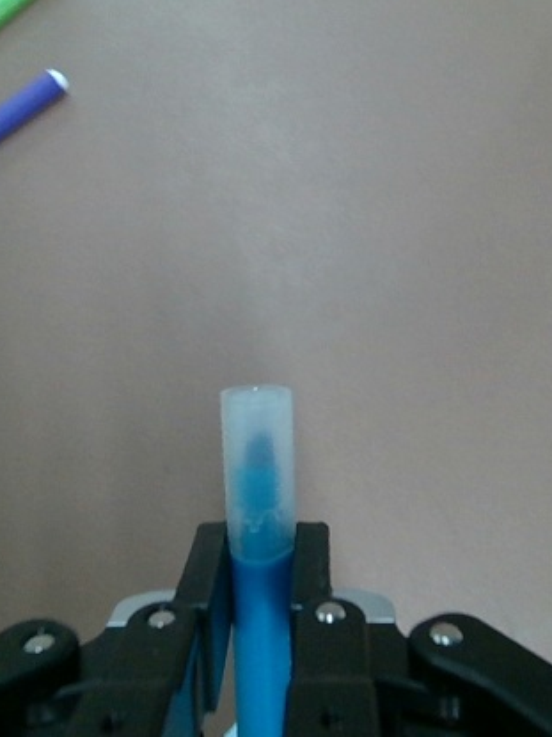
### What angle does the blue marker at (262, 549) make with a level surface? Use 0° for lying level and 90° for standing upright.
24°.

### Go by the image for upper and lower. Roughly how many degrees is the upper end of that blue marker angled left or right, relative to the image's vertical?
Left by 1°.

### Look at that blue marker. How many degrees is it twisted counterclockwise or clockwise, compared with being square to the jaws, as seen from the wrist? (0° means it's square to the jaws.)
0°.

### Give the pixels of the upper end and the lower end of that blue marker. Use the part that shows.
(259, 386) and (264, 736)

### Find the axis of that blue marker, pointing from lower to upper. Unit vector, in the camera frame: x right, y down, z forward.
(-0.01, -1.00, -0.04)

